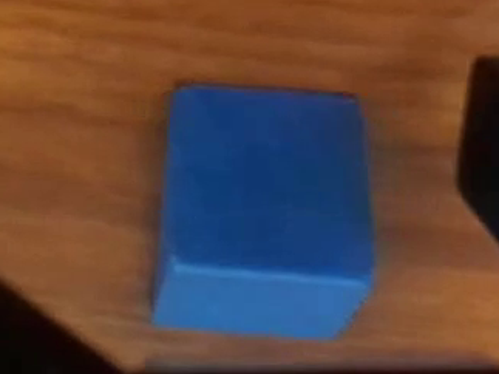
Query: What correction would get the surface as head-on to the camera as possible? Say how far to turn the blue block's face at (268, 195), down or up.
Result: turn it down by 26°
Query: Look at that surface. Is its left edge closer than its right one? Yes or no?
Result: yes
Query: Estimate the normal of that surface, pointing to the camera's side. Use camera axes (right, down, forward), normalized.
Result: x=0.12, y=-0.44, z=-0.89
